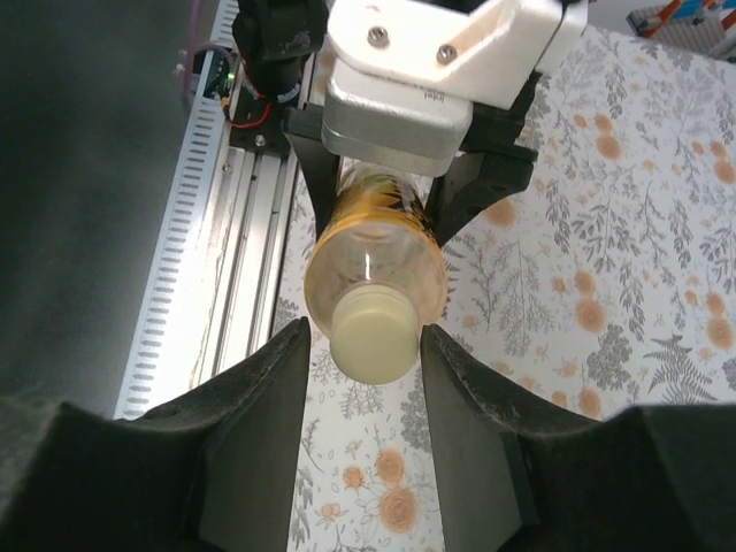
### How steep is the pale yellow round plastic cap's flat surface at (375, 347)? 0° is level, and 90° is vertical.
40 degrees.

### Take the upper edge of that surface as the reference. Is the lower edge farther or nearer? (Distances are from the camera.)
Farther.

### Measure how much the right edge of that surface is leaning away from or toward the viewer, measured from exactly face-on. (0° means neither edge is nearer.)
Toward the viewer by 2 degrees.

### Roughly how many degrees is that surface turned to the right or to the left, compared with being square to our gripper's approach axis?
To the left by 2 degrees.

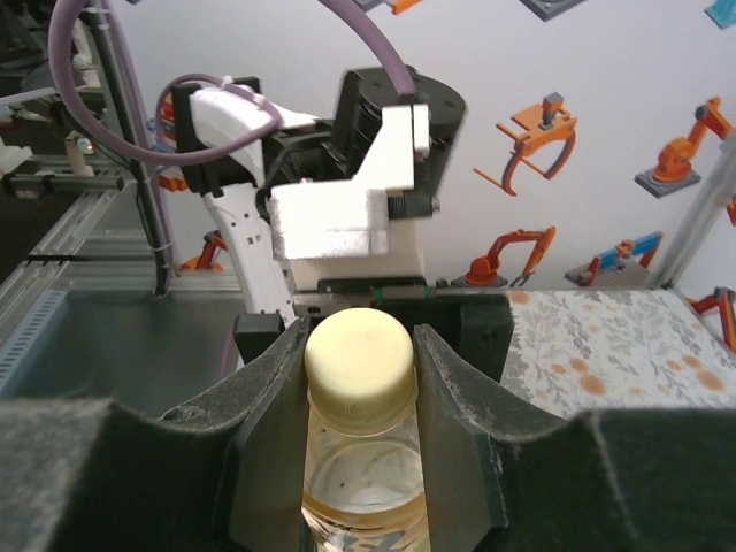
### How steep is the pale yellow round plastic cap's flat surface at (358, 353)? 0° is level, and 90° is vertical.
8 degrees.

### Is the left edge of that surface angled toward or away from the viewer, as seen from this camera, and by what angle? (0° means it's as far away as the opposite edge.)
0 degrees.

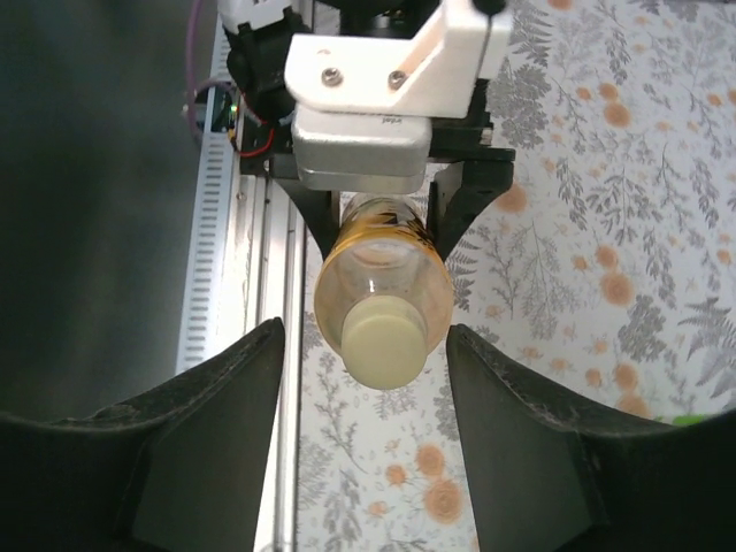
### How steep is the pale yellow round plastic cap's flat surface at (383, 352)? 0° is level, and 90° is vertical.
32 degrees.

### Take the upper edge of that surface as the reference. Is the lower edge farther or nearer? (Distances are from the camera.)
Farther.

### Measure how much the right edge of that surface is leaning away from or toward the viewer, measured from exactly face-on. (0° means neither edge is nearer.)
Away from the viewer by 2 degrees.

